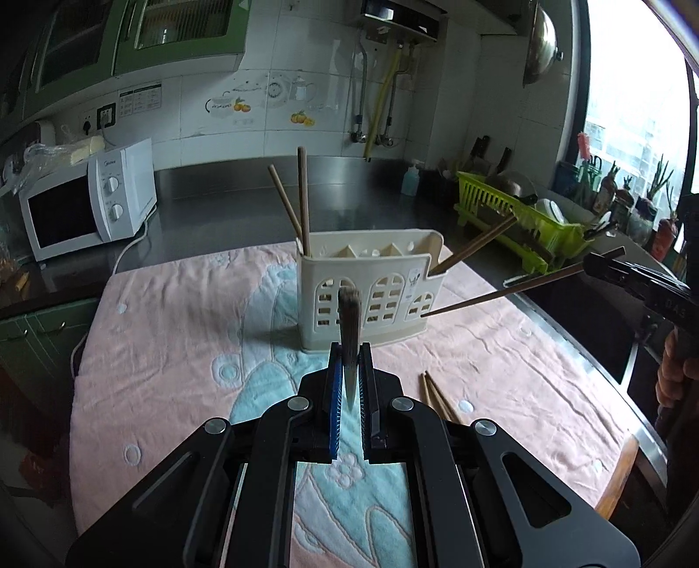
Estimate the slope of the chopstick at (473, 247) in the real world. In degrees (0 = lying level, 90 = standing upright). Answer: 54 degrees.
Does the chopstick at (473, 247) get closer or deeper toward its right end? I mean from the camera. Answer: Closer.
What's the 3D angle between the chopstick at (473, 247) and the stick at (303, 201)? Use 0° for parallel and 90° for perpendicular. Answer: 39 degrees.
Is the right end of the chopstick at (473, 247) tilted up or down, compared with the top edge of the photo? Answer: Up.
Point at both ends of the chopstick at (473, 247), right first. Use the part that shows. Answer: (516, 217) and (428, 276)
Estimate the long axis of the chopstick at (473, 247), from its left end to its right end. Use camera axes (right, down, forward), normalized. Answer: x=0.65, y=-0.49, z=-0.59
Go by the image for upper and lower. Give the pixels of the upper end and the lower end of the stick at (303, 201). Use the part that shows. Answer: (302, 146) and (307, 256)
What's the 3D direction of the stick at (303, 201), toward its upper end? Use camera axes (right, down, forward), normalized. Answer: x=0.04, y=-0.75, z=-0.67
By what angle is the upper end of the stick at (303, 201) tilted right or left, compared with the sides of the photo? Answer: 2 degrees left.
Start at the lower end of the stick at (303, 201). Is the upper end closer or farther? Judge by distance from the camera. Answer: Closer.
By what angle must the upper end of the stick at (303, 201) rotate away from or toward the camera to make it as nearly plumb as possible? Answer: Turn it 5 degrees away from the camera.
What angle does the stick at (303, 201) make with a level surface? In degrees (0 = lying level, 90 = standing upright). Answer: 83 degrees.
